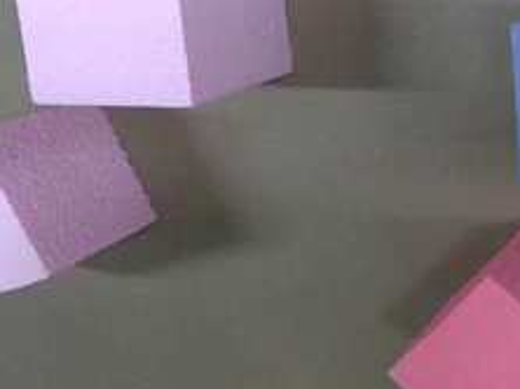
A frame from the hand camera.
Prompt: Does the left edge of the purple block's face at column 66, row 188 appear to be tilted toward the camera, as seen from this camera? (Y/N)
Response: Y

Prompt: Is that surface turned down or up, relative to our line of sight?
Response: Up

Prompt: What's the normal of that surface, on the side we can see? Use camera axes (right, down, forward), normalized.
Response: [0.77, -0.27, -0.58]

